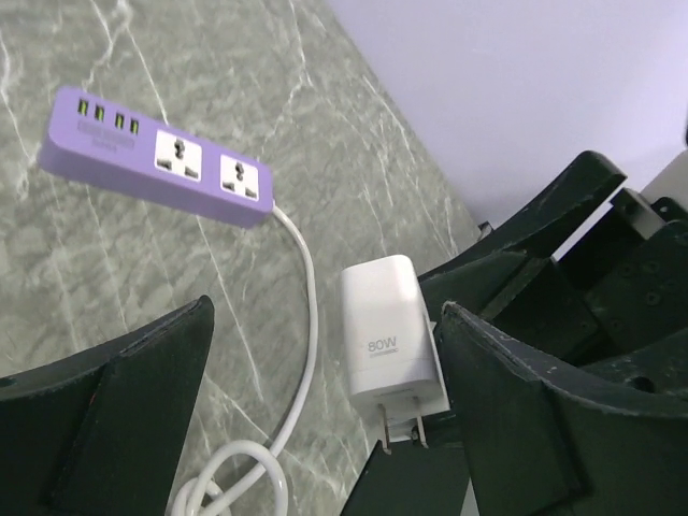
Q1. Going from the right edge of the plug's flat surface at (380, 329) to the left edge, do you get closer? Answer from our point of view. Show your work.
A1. Normal (right, down, forward): (-0.30, -0.61, -0.73)
Result: no

